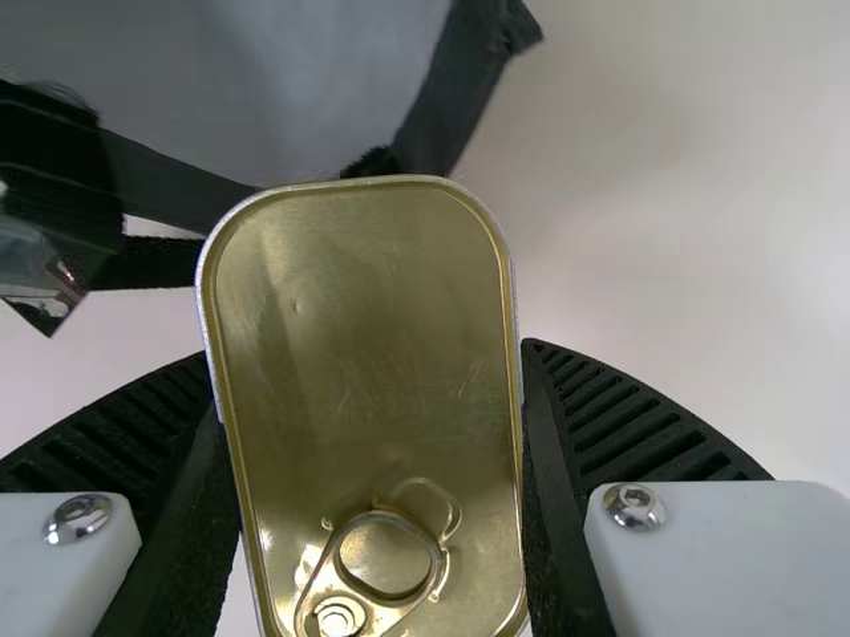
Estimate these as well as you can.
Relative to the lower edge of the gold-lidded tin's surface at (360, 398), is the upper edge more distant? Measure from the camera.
no
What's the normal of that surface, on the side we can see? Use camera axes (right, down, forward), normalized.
x=0.09, y=0.07, z=-0.99
